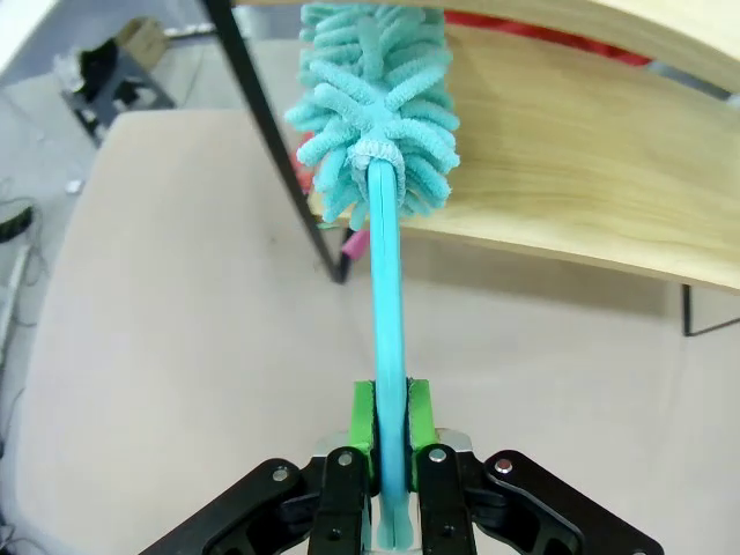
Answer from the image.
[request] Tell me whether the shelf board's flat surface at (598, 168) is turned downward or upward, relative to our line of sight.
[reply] Up.
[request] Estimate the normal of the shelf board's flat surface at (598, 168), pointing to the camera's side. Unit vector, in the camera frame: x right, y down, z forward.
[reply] (-0.07, -0.27, -0.96)
